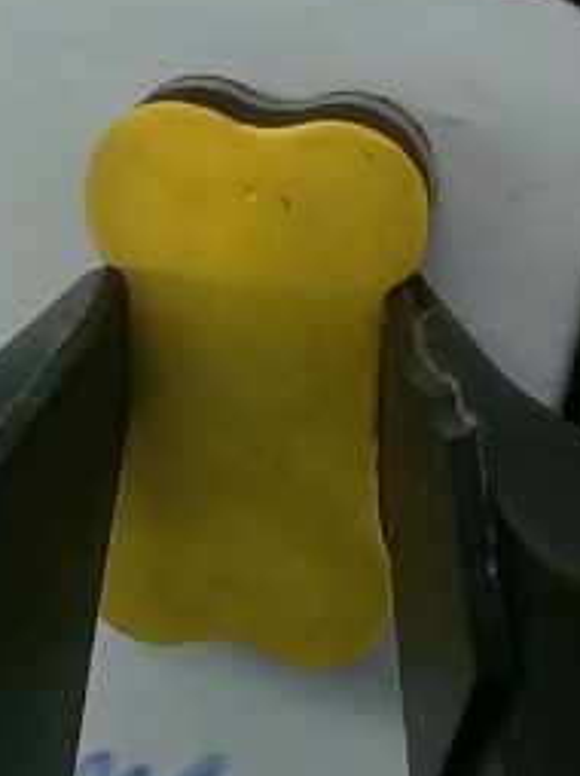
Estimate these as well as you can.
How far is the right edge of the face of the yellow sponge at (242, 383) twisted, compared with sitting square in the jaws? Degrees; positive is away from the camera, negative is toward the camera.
-7

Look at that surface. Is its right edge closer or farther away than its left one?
Closer.

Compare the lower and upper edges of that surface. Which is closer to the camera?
The upper edge.

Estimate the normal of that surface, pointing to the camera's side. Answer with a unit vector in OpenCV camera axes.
x=-0.14, y=0.44, z=-0.89

